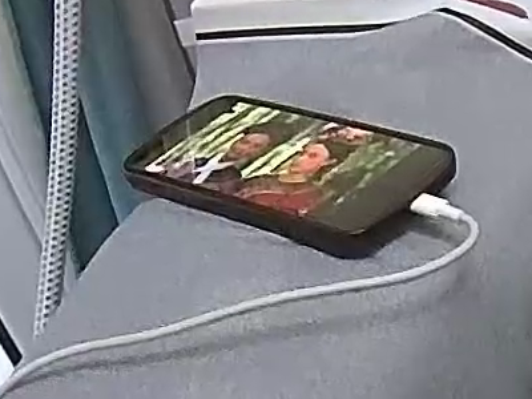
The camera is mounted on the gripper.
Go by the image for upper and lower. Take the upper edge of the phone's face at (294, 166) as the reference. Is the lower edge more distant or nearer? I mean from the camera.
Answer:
nearer
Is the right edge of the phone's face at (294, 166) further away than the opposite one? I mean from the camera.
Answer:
no
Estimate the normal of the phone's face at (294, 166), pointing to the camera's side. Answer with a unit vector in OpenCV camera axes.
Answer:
[-0.23, -0.82, -0.52]
